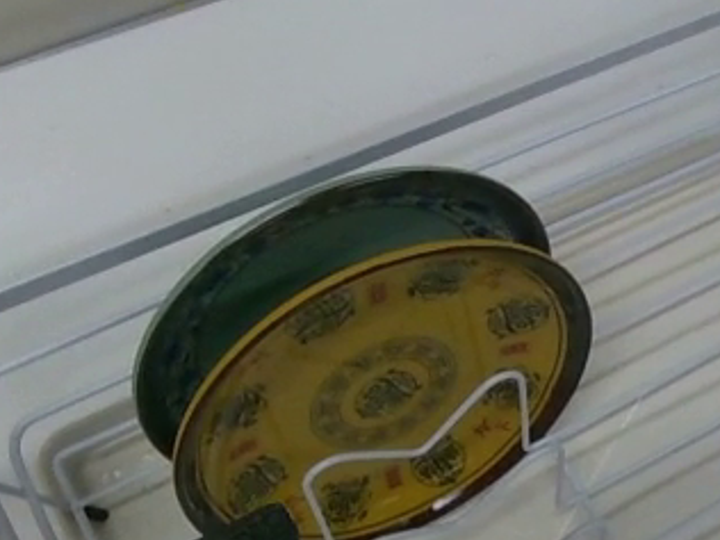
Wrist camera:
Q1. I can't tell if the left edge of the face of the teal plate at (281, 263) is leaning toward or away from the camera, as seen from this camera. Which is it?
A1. toward the camera

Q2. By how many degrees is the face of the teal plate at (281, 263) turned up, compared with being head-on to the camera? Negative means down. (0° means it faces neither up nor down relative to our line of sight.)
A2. -25

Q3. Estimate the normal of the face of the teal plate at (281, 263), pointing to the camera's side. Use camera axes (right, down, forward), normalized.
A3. x=0.29, y=0.42, z=-0.86

